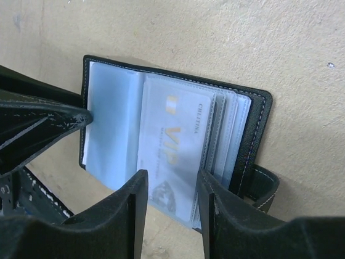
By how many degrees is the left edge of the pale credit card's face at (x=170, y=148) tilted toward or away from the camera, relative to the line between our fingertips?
38 deg away from the camera

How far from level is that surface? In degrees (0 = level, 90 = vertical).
3 deg

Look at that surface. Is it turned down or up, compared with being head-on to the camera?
Down

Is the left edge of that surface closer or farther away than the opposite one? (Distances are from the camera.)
Farther away

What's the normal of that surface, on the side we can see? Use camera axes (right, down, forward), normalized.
x=-0.63, y=0.15, z=-0.76

